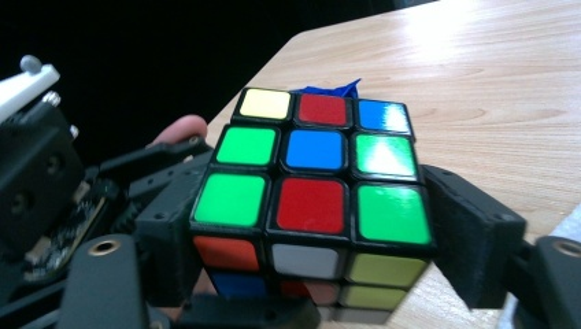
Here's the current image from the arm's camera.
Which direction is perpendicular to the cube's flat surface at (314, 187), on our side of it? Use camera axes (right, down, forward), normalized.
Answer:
[0.04, -0.59, -0.81]
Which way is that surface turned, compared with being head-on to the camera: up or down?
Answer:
Up
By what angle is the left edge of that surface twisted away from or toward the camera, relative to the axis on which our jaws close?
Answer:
Toward by 1°
